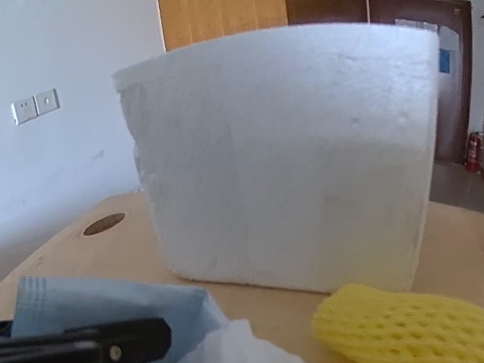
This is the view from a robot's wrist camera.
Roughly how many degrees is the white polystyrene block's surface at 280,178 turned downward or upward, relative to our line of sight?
20° downward.
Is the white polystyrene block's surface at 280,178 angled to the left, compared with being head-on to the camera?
Yes.
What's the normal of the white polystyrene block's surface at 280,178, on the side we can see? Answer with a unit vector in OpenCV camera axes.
[-0.37, 0.34, -0.86]
